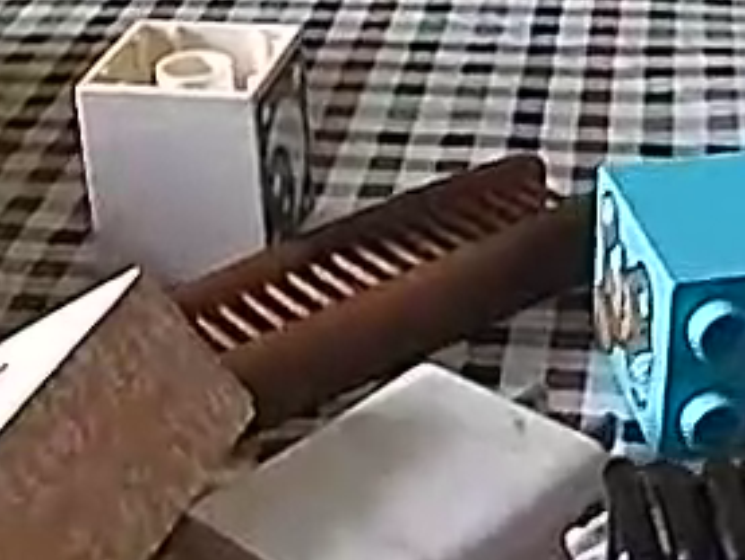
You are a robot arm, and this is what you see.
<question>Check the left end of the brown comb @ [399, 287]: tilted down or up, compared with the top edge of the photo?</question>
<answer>Down</answer>
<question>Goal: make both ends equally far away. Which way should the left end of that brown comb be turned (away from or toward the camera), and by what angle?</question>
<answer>Turn it away from the camera by 33°</answer>
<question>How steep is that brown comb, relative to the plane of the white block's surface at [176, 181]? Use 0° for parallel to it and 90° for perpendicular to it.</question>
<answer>52°</answer>
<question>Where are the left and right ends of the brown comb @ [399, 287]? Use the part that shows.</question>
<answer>[204, 373] and [594, 201]</answer>
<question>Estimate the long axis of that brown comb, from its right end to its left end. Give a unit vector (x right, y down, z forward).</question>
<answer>[-0.78, 0.34, -0.52]</answer>
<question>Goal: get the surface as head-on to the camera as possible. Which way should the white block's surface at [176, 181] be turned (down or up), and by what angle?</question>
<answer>Turn it up by 26°</answer>
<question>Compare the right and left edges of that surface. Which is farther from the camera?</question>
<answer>Left</answer>
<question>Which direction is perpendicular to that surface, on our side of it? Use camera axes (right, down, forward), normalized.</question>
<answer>[-0.23, 0.46, -0.86]</answer>
